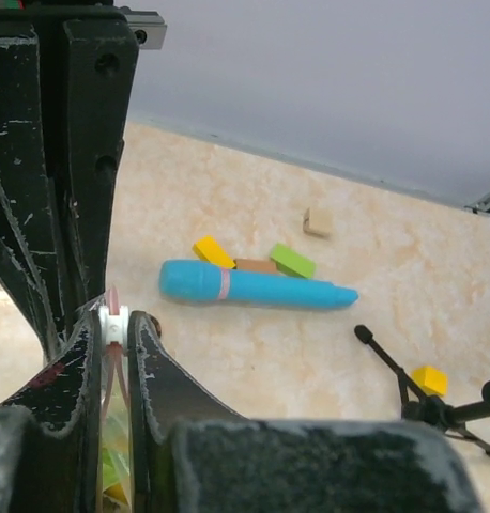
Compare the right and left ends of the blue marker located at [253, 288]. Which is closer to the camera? Left
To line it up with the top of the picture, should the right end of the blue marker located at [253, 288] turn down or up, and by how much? Turn it up by 7°
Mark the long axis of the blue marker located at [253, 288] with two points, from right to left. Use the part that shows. [357, 300] and [159, 277]
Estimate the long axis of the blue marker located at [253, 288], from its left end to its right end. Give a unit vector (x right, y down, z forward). [0.89, 0.12, 0.43]
